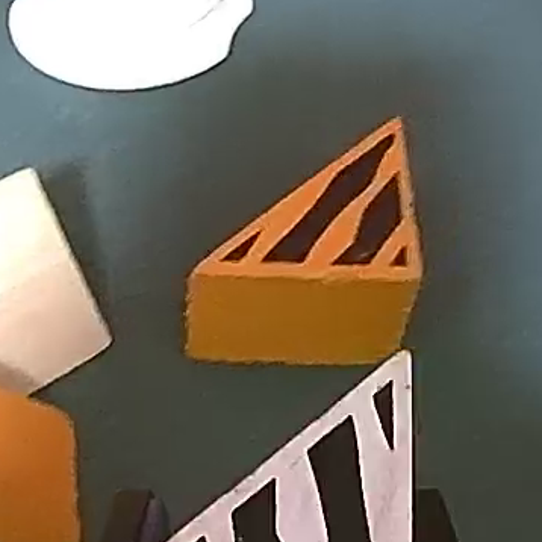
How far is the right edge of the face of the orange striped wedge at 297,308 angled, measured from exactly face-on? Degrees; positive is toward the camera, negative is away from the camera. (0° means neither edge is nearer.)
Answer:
-4
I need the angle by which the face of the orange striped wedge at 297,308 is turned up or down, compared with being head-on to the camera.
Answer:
55° down.
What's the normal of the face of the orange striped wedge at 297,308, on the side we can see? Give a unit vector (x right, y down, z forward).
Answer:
(0.03, 0.79, -0.61)
